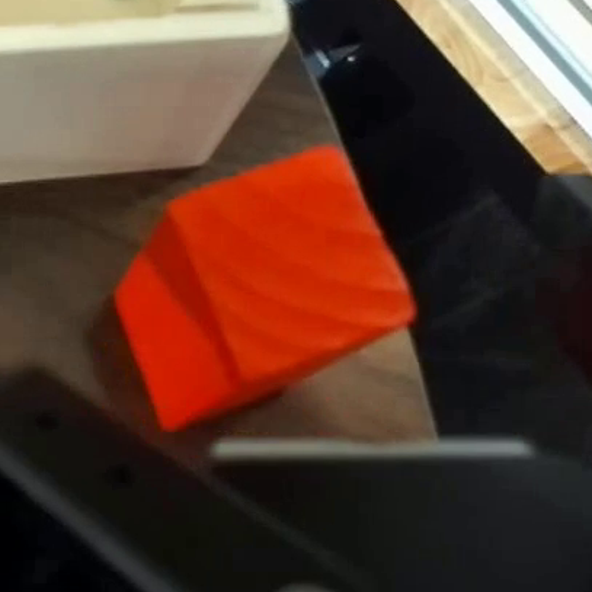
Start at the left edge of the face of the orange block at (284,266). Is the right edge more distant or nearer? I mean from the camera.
More distant
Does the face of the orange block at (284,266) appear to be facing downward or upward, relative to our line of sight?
Upward
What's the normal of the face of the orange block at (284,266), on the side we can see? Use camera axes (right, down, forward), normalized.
(0.15, -0.17, -0.97)
